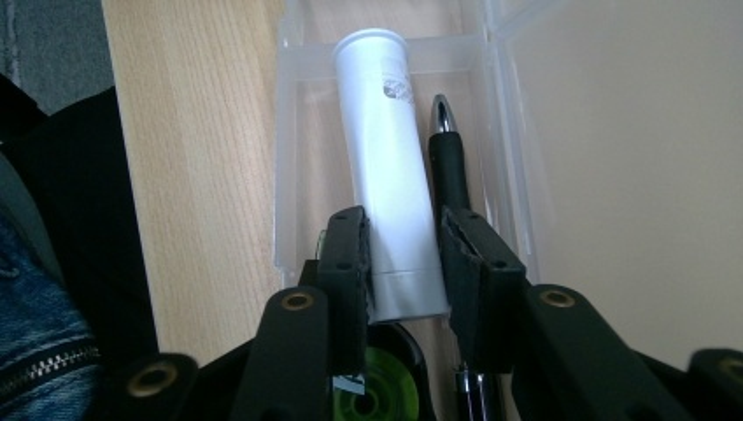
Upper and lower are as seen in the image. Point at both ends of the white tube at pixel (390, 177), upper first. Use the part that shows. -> (364, 30) and (415, 317)
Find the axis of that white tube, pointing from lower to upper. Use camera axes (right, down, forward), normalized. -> (-0.16, -0.96, 0.24)
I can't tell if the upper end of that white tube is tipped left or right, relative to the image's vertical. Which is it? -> left
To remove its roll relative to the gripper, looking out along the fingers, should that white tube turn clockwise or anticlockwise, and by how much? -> turn it clockwise by 11 deg
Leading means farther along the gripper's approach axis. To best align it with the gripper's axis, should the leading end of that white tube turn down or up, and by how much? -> turn it down by 58 deg
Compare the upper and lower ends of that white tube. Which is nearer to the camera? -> the lower end
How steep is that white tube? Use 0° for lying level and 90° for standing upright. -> 1 deg
